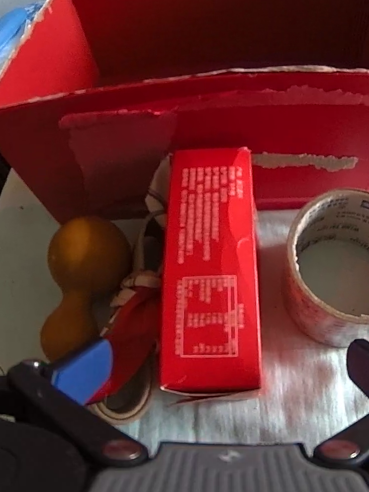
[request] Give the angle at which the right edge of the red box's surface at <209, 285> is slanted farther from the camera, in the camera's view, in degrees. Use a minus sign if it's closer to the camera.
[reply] -7
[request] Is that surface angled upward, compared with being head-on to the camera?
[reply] yes
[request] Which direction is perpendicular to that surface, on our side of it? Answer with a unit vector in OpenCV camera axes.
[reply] [-0.17, -0.41, -0.90]
